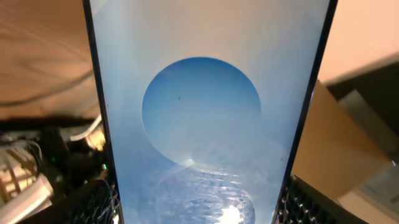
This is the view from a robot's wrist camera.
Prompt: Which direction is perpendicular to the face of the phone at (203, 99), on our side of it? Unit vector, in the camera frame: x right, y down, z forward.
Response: [-0.01, 0.37, -0.93]

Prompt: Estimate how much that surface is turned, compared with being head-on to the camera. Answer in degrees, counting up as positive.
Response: -18

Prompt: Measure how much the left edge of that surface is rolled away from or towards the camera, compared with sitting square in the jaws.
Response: 0°

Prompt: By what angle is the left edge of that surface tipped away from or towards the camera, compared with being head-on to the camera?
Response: Towards by 1°

